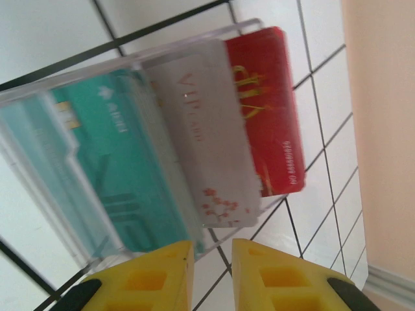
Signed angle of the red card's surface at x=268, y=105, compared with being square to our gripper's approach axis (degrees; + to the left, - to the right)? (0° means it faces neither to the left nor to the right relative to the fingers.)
0
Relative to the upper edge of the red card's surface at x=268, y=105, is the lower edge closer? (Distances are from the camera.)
nope
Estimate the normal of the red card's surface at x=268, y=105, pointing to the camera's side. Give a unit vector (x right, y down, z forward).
[0.00, 0.39, -0.92]
